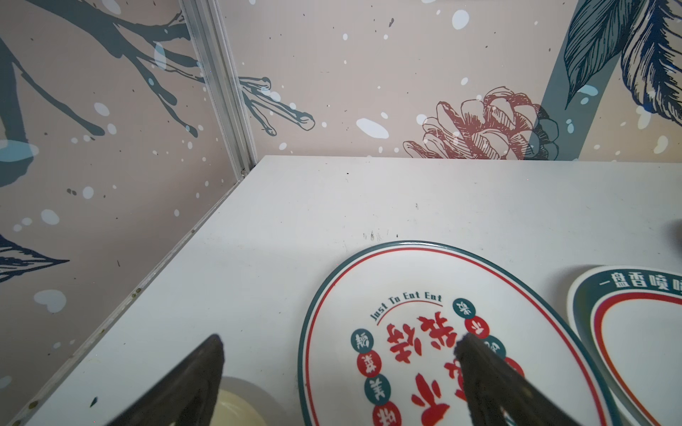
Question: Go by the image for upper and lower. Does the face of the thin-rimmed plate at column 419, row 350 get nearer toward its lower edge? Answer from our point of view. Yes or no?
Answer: Yes.

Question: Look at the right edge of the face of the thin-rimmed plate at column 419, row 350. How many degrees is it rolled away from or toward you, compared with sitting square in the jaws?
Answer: Toward by 3 deg.

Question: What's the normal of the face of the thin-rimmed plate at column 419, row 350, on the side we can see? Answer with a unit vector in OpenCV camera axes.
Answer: x=-0.05, y=-0.80, z=-0.60

